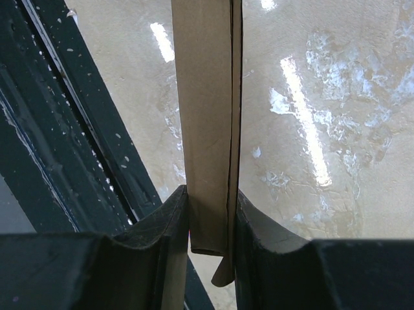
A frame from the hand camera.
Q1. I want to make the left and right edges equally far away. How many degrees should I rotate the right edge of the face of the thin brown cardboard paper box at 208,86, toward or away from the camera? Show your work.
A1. Normal (right, down, forward): (-0.17, 0.33, -0.93)
Result: Turn it away from the camera by 10°.

